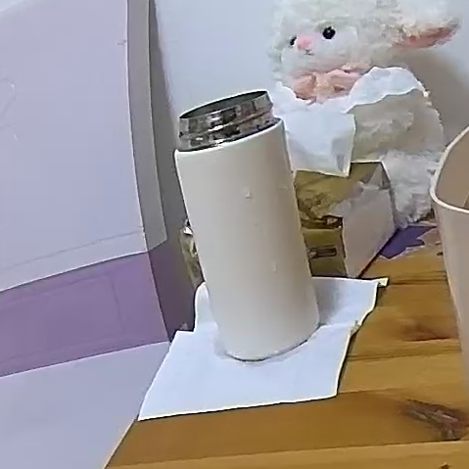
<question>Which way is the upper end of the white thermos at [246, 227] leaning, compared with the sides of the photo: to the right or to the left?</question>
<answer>left</answer>
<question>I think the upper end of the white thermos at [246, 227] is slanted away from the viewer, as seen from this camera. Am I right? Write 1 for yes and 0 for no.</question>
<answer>0</answer>
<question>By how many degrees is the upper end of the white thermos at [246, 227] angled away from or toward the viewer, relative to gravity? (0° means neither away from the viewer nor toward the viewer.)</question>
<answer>1° away</answer>
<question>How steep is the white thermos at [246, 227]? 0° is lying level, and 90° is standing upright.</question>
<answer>88°</answer>
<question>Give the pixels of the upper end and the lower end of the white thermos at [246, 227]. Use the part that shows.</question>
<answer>[225, 97] and [274, 357]</answer>
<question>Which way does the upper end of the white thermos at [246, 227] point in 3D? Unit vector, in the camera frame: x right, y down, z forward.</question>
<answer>[-0.24, -0.93, -0.29]</answer>
